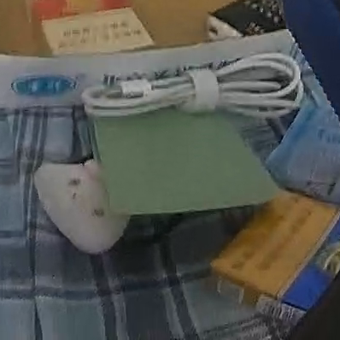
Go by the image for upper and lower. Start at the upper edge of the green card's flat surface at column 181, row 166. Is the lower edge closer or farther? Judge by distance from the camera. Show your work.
Normal (right, down, forward): (0.15, -0.79, -0.60)
Result: closer
